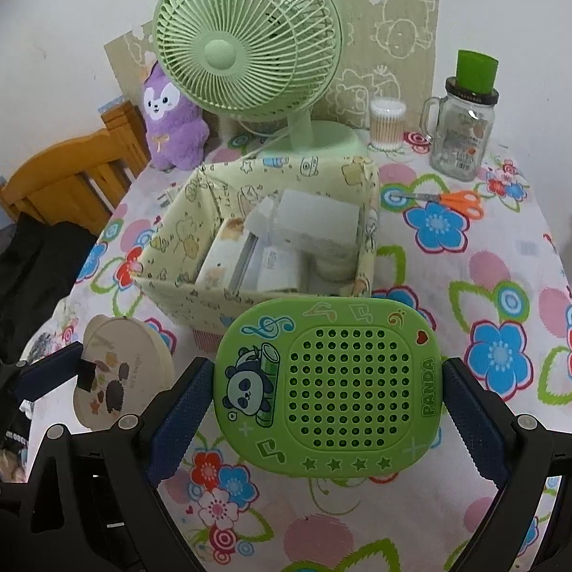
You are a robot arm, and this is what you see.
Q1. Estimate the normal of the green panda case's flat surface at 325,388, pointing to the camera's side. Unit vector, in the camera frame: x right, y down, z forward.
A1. (-0.14, -0.33, -0.93)

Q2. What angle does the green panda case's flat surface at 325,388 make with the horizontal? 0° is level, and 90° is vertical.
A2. 13 degrees

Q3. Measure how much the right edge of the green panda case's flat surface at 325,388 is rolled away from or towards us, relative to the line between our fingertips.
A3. 0 degrees

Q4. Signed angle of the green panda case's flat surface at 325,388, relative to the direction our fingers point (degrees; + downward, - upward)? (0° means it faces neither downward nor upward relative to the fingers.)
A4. -35

